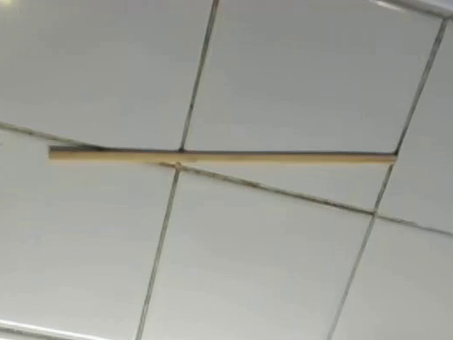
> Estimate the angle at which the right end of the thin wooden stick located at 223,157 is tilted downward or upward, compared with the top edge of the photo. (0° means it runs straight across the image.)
Down by 1°.
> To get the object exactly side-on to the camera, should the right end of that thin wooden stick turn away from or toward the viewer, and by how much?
Turn it toward the viewer by 6°.
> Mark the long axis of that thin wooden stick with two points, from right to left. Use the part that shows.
395,159 and 49,155
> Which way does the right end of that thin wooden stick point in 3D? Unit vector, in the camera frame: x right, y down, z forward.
(0.99, 0.01, 0.11)
